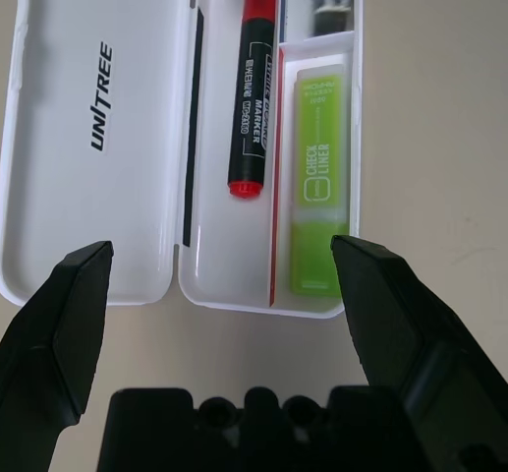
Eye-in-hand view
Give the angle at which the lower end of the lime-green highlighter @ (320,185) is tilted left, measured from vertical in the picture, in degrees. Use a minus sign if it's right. 4
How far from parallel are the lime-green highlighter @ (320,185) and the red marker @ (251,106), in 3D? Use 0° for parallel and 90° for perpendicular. 0 degrees
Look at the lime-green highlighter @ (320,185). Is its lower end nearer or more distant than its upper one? nearer
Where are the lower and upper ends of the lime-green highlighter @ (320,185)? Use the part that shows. (311,295) and (329,65)
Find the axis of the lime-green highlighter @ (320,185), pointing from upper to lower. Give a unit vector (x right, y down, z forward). [-0.09, 0.99, -0.12]
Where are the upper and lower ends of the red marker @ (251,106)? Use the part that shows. (261,0) and (243,198)
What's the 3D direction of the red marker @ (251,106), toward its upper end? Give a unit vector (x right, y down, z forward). [0.09, -0.99, 0.12]
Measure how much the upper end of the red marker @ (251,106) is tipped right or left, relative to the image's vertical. right by 5 degrees
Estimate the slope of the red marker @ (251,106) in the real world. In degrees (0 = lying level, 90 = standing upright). 1 degree
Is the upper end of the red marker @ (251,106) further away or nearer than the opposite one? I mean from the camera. further away
